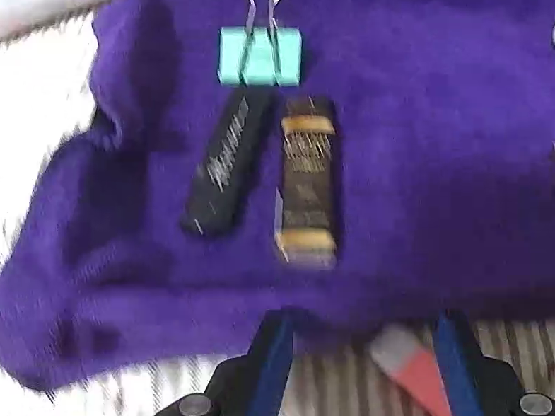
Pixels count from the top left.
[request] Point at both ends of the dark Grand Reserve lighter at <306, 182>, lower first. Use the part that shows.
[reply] <306, 268> and <308, 97>
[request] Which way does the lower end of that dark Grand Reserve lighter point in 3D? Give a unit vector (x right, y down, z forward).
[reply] x=-0.04, y=0.88, z=-0.48
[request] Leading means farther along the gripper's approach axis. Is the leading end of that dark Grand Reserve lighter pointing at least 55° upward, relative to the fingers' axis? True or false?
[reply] false
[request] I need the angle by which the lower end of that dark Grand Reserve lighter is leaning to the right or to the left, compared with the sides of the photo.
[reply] 1° to the left
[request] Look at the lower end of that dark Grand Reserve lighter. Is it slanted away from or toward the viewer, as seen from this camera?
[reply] toward the viewer
